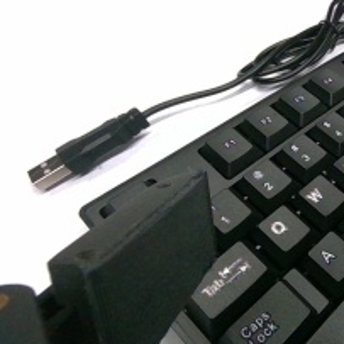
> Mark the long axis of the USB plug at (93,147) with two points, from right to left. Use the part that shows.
(144,115) and (34,184)
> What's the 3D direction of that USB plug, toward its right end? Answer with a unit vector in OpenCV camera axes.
x=0.77, y=-0.63, z=0.10
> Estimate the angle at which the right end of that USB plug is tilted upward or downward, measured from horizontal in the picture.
32° upward
